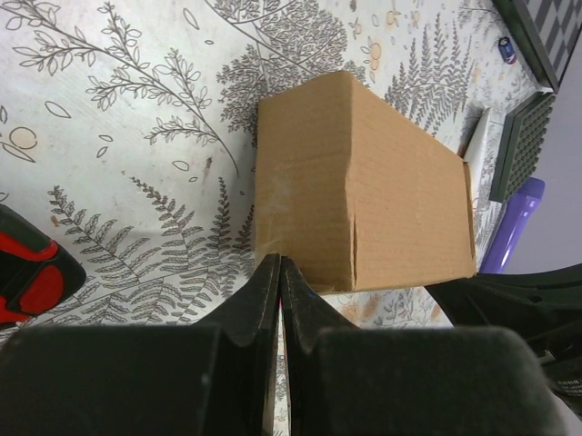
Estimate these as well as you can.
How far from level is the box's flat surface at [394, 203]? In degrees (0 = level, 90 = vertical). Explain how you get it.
Normal (right, down, forward): [0.76, -0.02, -0.65]
Up: [0.70, 0.30, -0.64]
Result: 19°
